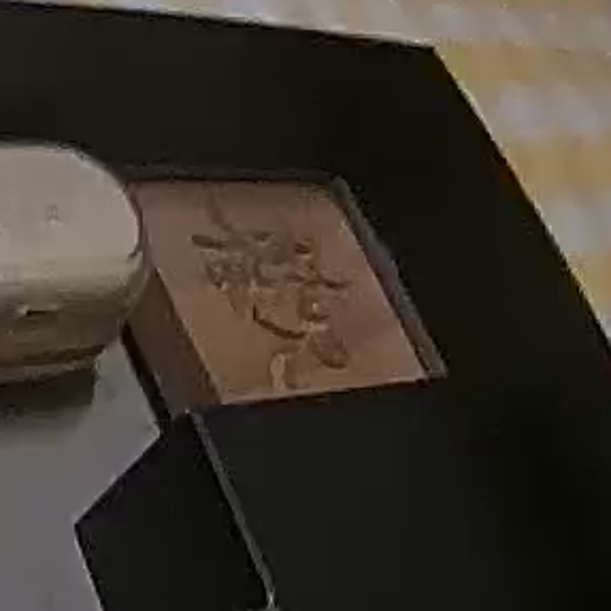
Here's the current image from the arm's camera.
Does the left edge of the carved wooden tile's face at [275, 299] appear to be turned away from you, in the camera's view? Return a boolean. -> false
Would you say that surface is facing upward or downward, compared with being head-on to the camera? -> upward
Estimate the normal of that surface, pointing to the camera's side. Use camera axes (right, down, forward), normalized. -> x=0.60, y=-0.57, z=-0.57
